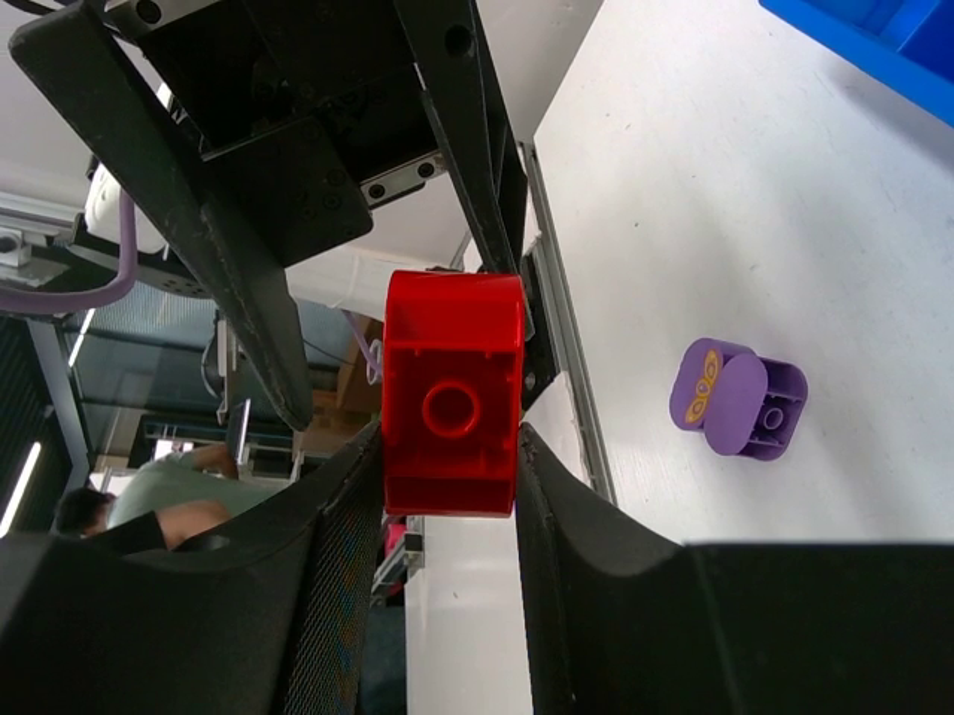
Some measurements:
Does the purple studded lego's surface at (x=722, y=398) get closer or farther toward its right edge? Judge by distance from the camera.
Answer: Closer.
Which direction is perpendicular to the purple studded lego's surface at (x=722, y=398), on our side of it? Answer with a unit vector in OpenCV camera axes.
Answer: [-0.93, -0.17, -0.34]
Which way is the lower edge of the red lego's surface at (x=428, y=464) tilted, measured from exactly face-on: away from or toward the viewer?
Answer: Away.
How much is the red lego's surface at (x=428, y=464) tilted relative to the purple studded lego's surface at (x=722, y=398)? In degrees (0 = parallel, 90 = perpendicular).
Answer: 74°.
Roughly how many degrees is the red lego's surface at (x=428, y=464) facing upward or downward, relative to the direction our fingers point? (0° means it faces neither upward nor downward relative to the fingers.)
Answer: Up by 43°.
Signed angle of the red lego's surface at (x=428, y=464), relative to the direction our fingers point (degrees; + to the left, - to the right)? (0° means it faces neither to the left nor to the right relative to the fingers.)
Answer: -3
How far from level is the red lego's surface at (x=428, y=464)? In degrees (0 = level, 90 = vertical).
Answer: 74°.
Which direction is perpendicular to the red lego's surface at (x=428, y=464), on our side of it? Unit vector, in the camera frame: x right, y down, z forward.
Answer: [0.03, 0.12, -0.99]
